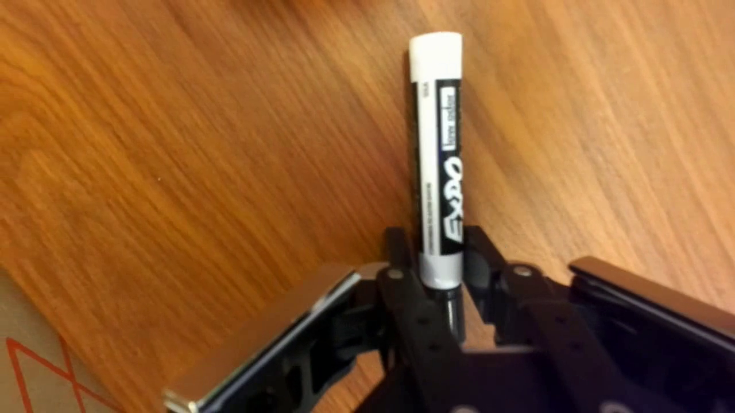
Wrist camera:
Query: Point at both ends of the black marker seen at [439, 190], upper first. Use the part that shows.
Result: [433, 32] and [445, 343]
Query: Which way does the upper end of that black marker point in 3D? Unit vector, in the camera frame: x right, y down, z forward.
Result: x=-0.07, y=-0.98, z=-0.19
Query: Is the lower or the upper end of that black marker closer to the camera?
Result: the upper end
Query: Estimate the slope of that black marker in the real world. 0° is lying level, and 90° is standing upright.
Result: 1 deg
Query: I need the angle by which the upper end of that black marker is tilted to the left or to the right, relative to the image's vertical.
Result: 2 deg to the left
